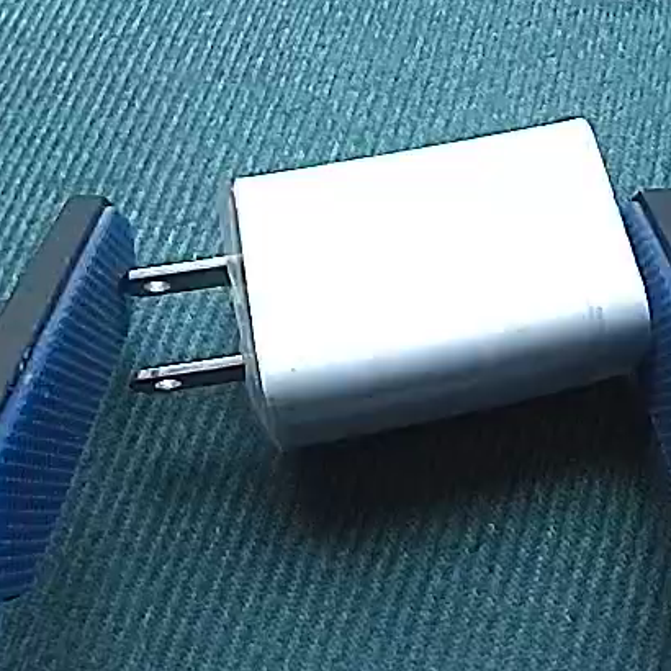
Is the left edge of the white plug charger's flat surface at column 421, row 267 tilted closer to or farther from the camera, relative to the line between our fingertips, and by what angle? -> Farther by 1 degree
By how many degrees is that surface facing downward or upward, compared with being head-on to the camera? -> Up by 22 degrees
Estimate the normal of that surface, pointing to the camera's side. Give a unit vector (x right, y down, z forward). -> (-0.06, -0.32, -0.95)
